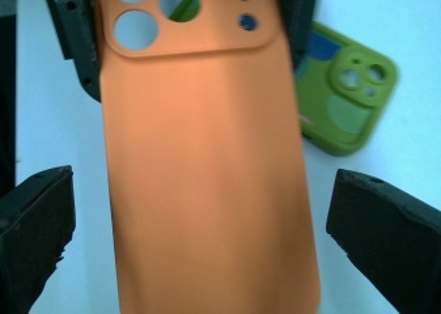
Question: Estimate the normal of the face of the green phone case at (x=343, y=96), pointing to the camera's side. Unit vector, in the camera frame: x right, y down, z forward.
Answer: [0.17, -0.20, -0.97]

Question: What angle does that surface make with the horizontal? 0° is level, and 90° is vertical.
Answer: 4 deg

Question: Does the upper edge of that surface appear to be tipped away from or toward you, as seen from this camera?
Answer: Away from me

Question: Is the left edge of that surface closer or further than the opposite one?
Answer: Closer

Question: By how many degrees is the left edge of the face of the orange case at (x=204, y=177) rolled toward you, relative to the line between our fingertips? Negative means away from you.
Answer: 6

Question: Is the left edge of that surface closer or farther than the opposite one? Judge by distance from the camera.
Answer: Closer

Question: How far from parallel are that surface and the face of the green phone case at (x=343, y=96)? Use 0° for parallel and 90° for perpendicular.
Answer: 7 deg

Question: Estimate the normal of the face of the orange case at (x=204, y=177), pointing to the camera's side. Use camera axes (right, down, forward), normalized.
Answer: [0.27, -0.15, -0.95]

